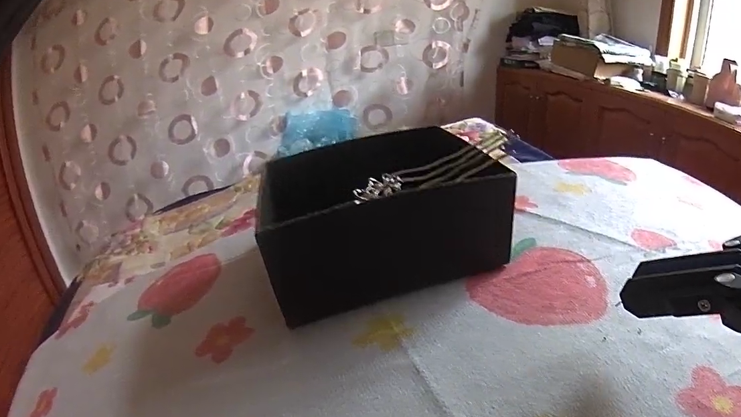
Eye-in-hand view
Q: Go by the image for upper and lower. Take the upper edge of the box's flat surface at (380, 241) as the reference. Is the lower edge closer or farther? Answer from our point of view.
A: Farther.
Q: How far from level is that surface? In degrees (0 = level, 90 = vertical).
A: 89°.
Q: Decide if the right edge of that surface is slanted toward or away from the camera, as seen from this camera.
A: Away.
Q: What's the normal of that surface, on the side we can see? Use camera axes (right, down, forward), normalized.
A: x=0.21, y=0.37, z=-0.91
